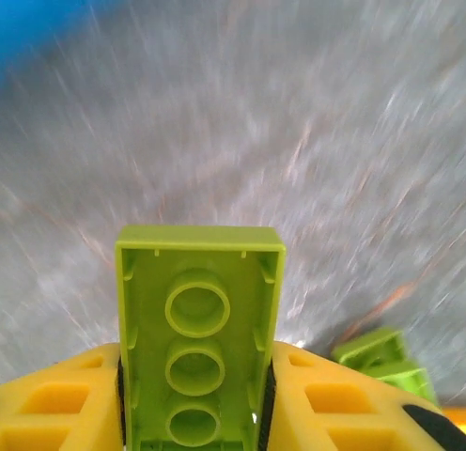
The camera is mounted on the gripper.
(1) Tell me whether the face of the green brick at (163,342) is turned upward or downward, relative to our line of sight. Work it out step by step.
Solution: Normal (right, down, forward): (0.14, 0.26, -0.96)
Result: down
